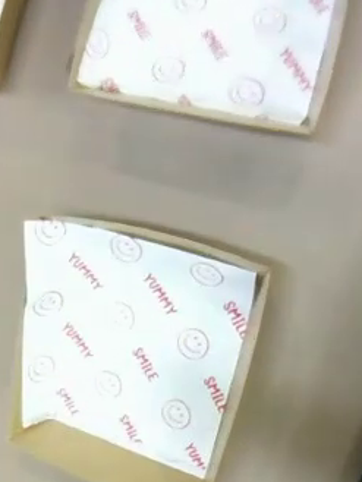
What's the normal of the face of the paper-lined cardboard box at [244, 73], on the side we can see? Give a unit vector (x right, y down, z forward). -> (-0.28, 0.04, -0.96)
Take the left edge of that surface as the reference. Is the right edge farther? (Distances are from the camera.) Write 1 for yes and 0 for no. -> 0
